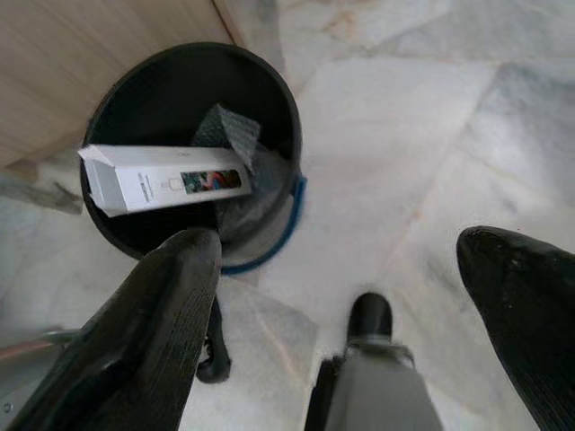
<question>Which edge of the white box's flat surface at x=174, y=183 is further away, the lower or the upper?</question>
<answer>Upper</answer>
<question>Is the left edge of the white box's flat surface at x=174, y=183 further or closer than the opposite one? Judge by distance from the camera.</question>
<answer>Closer</answer>
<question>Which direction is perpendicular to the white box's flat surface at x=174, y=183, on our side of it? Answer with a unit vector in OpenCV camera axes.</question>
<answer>(0.77, -0.23, -0.59)</answer>
